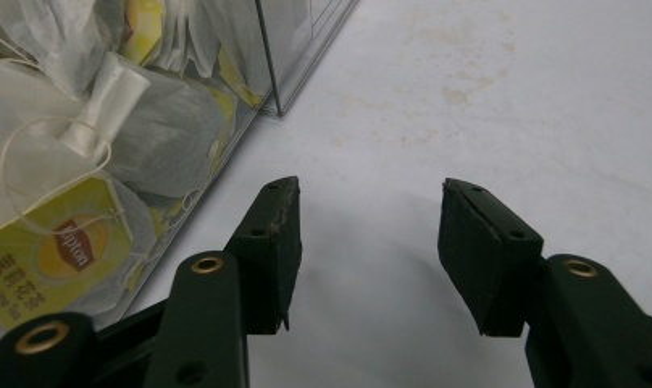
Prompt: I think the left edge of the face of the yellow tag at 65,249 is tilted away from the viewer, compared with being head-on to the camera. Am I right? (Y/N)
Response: N

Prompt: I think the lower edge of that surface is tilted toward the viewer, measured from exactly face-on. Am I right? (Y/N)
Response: N

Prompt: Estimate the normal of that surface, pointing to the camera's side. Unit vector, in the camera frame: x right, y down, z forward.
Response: x=0.90, y=0.32, z=-0.31

